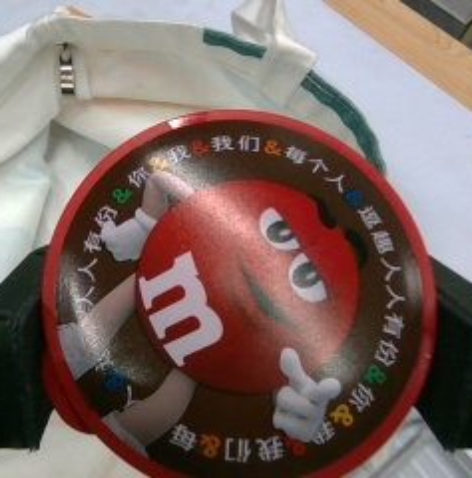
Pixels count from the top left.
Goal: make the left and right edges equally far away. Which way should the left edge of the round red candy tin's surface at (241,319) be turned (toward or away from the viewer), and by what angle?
turn it away from the viewer by 7 degrees

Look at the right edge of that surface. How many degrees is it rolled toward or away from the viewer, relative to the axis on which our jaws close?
toward by 1 degree

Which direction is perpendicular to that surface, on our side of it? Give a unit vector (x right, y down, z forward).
x=0.11, y=-0.18, z=-0.98

